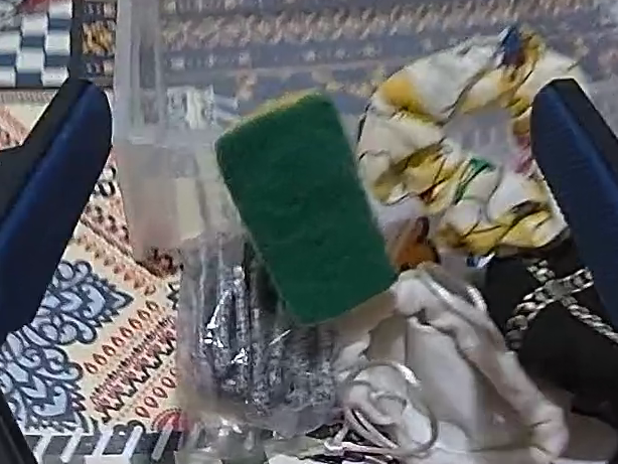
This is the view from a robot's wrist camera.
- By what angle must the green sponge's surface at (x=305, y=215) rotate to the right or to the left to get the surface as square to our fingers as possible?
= Turn it 8° to the left.
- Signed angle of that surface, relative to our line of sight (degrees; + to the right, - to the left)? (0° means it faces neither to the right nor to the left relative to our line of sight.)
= 7
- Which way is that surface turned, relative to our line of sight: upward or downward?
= Downward.
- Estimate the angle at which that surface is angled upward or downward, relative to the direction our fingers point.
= 29° upward.
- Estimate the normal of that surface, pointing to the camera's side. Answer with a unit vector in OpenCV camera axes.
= [0.12, 0.26, -0.96]
